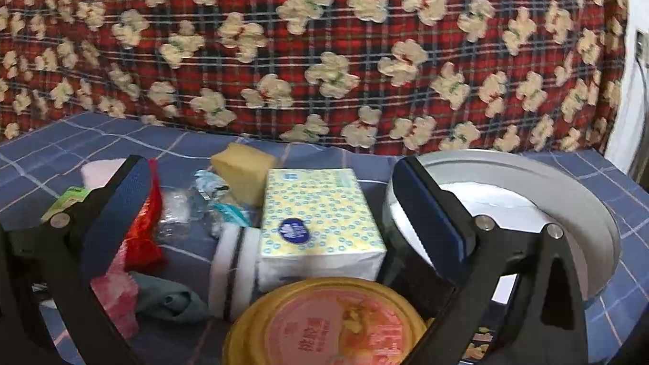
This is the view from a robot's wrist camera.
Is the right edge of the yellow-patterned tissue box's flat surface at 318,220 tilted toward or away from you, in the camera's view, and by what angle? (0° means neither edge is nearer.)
7 degrees away
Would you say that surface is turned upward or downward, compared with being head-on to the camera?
up
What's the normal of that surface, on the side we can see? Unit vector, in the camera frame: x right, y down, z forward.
x=0.08, y=-0.83, z=-0.55
